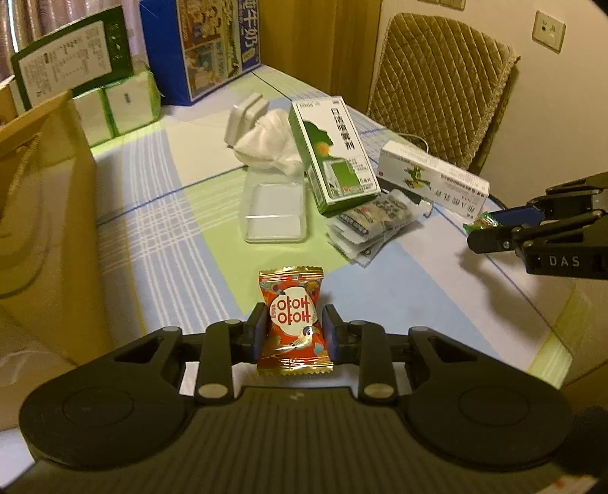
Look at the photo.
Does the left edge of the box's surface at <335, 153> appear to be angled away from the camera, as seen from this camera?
No
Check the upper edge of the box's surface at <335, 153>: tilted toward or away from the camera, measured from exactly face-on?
Away
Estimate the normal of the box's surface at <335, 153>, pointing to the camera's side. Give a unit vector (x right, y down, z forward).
[0.16, -0.19, -0.97]
